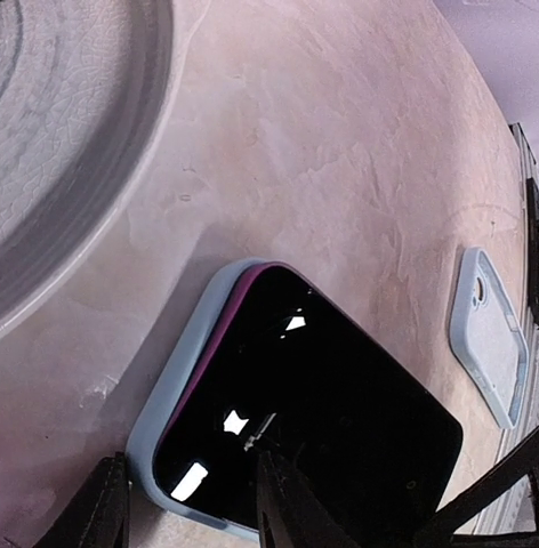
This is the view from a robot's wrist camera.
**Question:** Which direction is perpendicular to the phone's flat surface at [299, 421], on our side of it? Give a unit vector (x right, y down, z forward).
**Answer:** x=0.61, y=-0.15, z=-0.78

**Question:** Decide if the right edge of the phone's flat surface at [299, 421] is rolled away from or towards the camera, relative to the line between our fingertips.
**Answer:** Away

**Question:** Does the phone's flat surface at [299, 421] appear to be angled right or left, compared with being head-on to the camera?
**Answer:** Right

